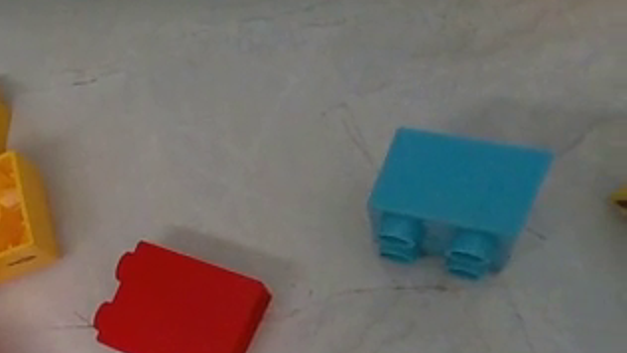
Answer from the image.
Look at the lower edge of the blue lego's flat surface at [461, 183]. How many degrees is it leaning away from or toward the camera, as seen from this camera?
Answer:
toward by 19 degrees
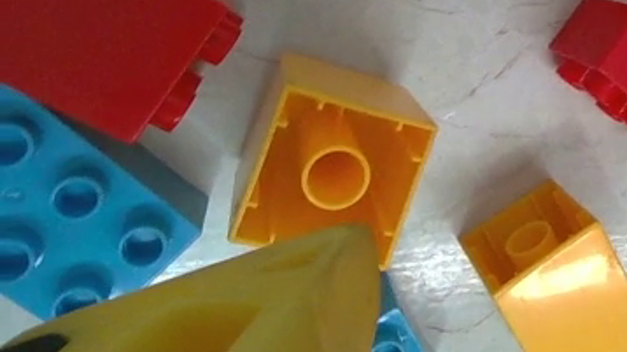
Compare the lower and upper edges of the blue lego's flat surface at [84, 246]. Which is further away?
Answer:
lower
